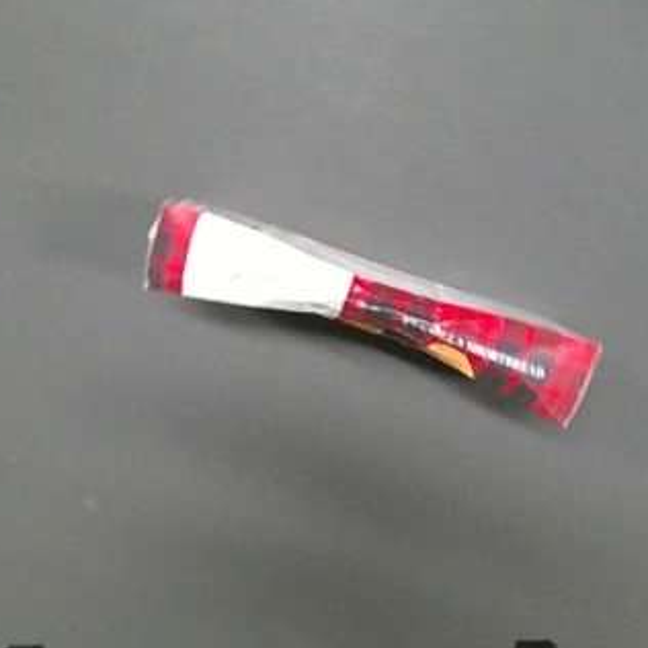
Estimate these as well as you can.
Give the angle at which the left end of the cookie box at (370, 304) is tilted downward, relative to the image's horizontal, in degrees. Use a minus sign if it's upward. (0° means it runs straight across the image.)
-18
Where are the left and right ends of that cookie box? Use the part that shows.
(149, 230) and (592, 378)
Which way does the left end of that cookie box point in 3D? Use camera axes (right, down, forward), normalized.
[-0.95, -0.31, 0.01]
